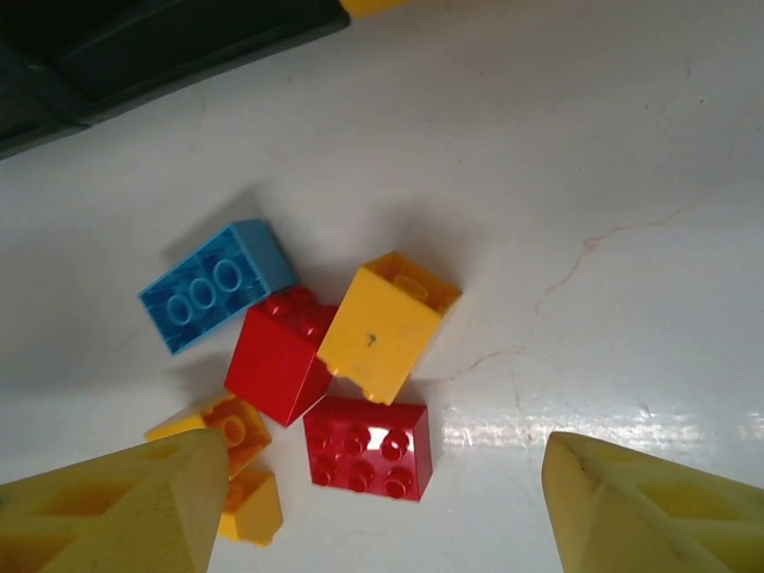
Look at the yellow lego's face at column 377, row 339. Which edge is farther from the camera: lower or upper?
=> the lower edge
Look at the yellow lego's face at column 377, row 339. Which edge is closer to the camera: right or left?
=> the right edge
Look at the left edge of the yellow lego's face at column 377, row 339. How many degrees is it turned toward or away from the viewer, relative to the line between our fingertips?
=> 21° away from the viewer
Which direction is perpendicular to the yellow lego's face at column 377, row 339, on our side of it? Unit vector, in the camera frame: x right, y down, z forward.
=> [-0.37, 0.22, -0.90]
